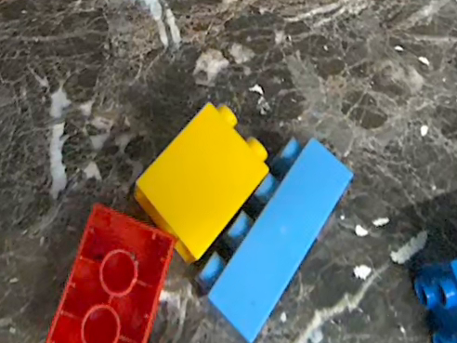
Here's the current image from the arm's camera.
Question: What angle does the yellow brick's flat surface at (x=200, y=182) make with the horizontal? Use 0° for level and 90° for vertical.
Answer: 0°

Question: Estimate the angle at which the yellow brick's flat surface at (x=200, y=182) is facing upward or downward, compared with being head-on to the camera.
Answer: up by 8°

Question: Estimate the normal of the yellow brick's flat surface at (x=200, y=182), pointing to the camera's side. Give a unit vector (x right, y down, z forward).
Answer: [0.15, -0.15, -0.98]

